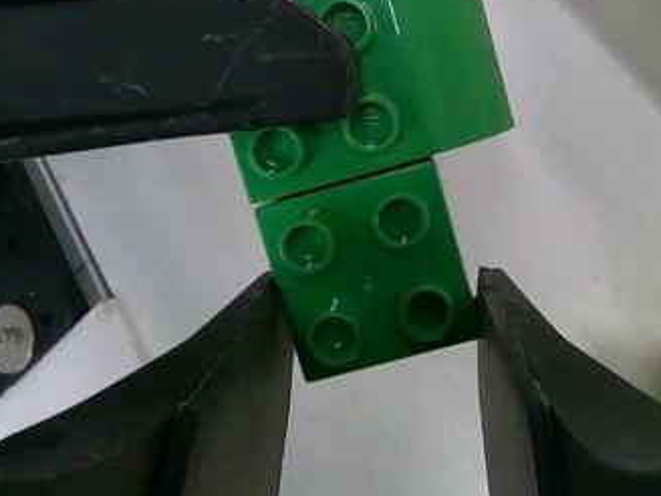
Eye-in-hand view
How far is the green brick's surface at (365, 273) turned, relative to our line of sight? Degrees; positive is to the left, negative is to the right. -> 4
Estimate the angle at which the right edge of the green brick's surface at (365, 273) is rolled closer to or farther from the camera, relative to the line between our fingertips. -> 0°
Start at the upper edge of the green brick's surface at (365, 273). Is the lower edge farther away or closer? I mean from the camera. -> Farther away
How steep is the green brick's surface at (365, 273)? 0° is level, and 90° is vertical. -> 28°
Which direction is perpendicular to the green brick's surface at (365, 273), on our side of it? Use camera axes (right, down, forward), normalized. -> x=-0.11, y=0.20, z=-0.97
